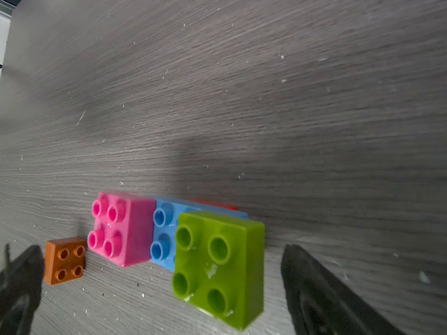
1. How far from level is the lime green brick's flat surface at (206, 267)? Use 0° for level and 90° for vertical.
7 degrees
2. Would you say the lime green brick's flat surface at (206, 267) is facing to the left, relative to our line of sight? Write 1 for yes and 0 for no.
1
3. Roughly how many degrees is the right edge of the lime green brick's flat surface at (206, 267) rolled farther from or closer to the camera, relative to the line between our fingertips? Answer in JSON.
{"direction": "closer", "degrees": 36}
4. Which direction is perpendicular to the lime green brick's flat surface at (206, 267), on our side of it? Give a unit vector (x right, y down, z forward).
[-0.42, -0.02, -0.91]
